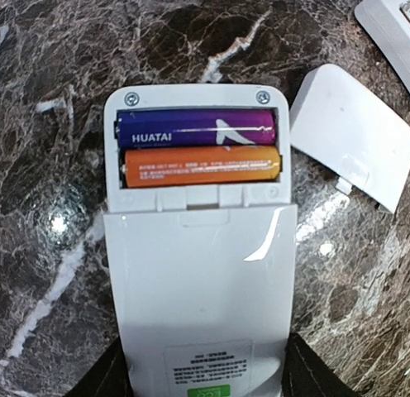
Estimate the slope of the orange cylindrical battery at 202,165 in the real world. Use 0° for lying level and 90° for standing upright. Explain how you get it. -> Ends: right 280,161; left 123,171
Axis, left to right (right, down, forward): x=0.99, y=-0.08, z=0.12
Up: x=0.12, y=0.09, z=-0.99
Result: 0 degrees.
